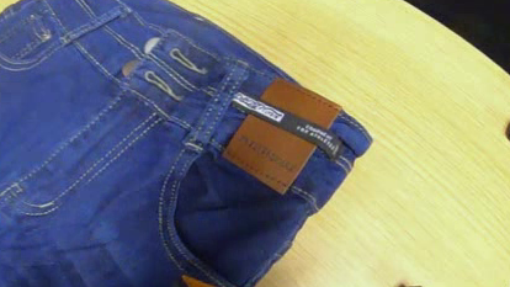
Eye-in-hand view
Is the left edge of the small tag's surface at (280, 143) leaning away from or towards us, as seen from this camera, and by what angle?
away from us by 11 deg
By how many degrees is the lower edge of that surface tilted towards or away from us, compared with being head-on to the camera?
towards us by 17 deg
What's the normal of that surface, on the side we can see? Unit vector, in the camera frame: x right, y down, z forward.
(-0.25, -0.29, -0.92)
